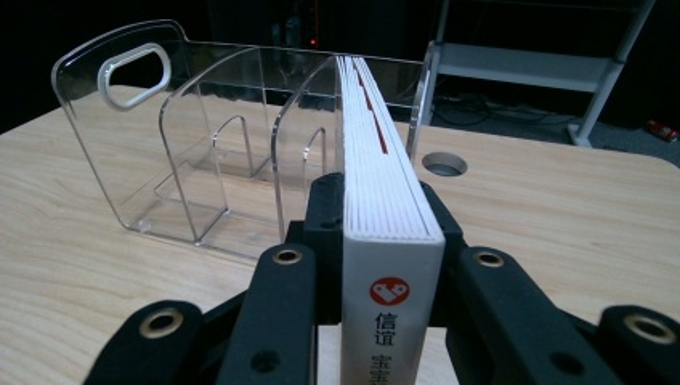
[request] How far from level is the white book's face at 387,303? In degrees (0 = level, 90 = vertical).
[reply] 77°.
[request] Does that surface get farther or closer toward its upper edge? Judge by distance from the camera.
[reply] Closer.
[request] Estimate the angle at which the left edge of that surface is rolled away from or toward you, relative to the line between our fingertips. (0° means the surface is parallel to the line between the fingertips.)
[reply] 0°.
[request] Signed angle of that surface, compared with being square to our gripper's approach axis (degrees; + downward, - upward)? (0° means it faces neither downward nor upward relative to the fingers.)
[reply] 8
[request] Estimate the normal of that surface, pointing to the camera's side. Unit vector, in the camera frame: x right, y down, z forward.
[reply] (0.00, 0.44, -0.90)
